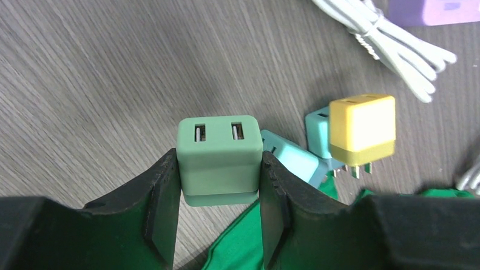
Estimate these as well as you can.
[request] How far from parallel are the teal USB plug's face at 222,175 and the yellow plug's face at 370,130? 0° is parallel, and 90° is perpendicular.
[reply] 28 deg
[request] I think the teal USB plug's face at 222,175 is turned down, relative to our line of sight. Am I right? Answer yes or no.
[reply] yes
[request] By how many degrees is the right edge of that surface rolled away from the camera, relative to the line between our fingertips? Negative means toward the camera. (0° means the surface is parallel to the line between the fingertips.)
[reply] 3
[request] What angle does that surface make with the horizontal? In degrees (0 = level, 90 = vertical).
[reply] 25 deg
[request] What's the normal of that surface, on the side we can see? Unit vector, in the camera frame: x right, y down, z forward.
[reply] [0.11, 0.63, -0.77]
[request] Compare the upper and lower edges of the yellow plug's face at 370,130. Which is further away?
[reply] lower
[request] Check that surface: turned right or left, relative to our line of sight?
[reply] right
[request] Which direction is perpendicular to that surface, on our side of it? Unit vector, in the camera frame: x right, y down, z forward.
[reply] [0.33, 0.22, -0.92]
